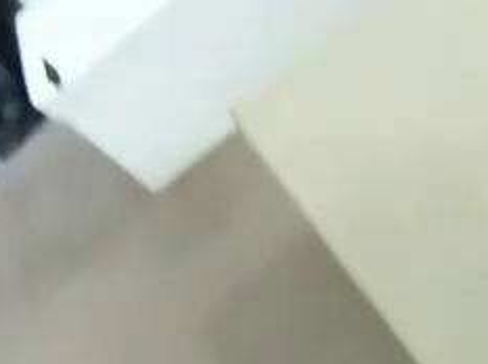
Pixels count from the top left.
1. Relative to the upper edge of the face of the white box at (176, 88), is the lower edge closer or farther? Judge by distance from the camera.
Farther.
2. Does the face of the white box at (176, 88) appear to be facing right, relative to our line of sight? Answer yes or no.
Yes.
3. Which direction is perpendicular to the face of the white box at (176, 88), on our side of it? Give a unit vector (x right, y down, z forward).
(0.37, 0.55, -0.75)
